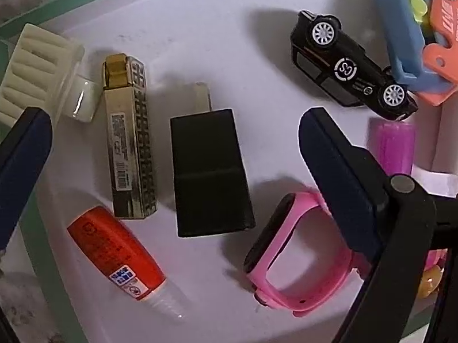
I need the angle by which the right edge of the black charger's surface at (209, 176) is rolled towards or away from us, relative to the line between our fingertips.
Towards by 11 deg.
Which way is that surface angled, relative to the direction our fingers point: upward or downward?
Up.
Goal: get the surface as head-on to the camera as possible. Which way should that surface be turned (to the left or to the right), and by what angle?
Turn it right by 5 deg.
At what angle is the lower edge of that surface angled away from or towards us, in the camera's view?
0 deg.
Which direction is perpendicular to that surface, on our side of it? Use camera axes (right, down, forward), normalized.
[-0.04, -0.01, -1.00]
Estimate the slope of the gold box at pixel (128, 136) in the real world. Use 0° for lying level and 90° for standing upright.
1 deg.
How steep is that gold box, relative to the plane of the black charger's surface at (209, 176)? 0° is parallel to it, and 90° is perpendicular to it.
3 deg.
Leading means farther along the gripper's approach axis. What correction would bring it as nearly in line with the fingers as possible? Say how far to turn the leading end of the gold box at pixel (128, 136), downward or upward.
Turn it down by 52 deg.
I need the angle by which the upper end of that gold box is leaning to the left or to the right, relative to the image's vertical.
Left by 5 deg.
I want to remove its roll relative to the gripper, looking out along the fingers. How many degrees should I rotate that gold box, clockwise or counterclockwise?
Turn it CW by 7 deg.
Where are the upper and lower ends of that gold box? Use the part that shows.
(122, 52) and (136, 219)
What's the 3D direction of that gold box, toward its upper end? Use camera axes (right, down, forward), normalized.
[-0.13, -0.99, -0.05]
